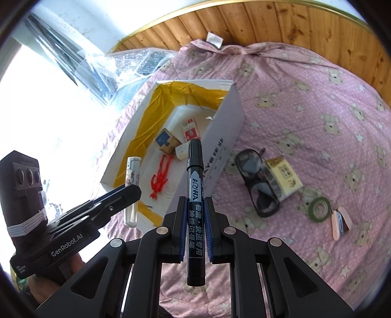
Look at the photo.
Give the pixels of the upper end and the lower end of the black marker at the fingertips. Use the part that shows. [194, 139] and [197, 286]
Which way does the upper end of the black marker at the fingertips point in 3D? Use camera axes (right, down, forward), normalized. (-0.02, -0.81, 0.58)
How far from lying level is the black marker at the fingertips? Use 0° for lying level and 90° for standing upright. 10°.
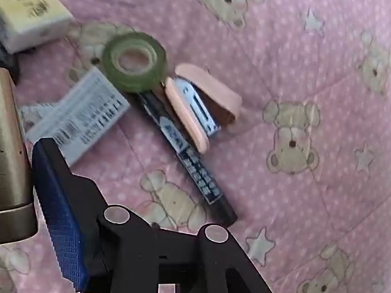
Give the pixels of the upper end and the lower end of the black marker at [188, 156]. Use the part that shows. [140, 89] and [230, 225]
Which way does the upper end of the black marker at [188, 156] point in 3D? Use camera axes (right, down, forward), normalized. (-0.60, -0.80, -0.07)
